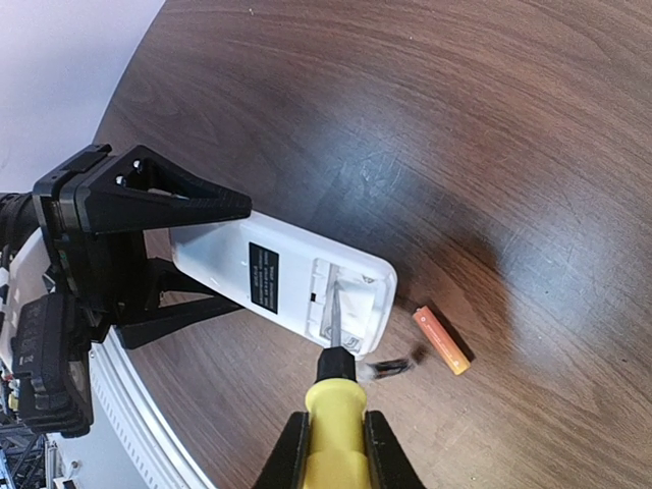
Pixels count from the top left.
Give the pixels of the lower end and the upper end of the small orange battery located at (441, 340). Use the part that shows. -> (464, 371) and (418, 309)
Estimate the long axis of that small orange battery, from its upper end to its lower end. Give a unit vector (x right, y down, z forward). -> (0.54, 0.74, -0.41)
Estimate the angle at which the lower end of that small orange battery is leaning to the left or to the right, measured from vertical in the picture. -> 37° right
